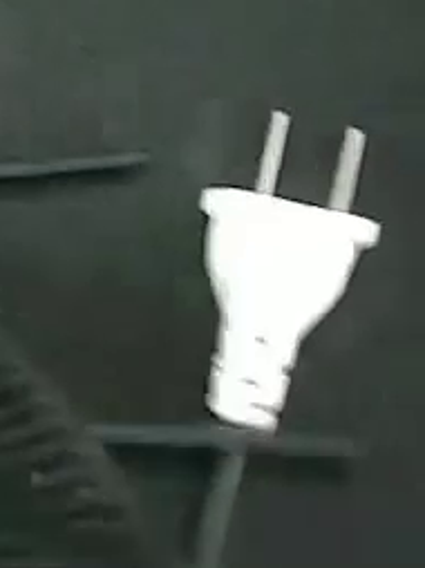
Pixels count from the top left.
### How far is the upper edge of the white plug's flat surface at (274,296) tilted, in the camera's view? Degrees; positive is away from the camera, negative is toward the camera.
1

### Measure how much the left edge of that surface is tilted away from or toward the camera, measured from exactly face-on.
Toward by 11°

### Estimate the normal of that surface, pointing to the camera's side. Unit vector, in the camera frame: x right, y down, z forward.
[0.14, -0.03, -0.99]

